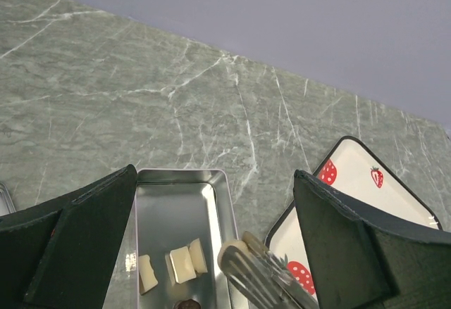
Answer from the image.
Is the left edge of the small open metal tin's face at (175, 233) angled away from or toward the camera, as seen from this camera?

toward the camera

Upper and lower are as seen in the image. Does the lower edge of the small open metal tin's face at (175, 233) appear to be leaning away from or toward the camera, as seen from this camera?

toward the camera

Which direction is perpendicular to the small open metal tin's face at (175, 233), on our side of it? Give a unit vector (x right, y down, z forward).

[0.38, -0.48, -0.79]

